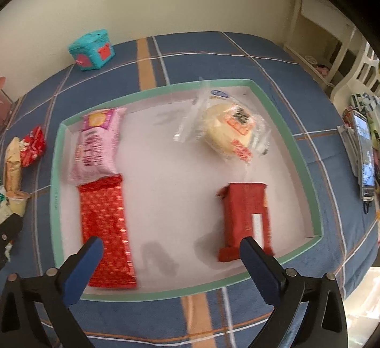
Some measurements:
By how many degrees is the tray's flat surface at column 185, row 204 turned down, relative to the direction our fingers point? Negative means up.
-31
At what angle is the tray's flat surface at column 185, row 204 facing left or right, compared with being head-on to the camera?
0 degrees
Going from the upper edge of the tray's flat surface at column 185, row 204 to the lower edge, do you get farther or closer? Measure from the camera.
closer
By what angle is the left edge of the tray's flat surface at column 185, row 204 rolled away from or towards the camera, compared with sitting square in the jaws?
6 degrees away
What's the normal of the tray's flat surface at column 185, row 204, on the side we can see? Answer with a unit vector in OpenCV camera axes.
(0.02, -0.36, -0.93)
